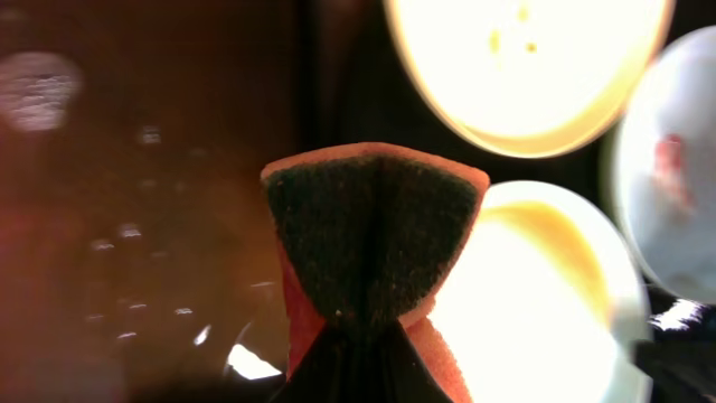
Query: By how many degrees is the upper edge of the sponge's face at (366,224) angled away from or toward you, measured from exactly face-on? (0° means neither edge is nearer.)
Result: Away by 2°.
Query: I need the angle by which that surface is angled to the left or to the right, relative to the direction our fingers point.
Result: Right by 6°.
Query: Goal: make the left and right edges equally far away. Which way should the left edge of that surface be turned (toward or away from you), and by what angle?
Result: Turn it away from me by 6°.
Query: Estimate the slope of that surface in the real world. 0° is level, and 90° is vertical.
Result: 13°.
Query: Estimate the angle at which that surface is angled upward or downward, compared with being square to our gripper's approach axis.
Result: Up by 32°.
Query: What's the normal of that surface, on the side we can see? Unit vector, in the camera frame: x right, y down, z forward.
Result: x=0.08, y=-0.10, z=-0.99
